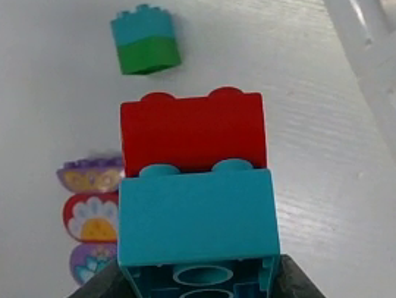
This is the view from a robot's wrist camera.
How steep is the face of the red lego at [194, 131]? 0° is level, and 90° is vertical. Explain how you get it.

Normal (right, down, forward): (-0.06, -0.12, -0.99)
Up: (-0.43, 0.11, -0.89)
Result: 26°

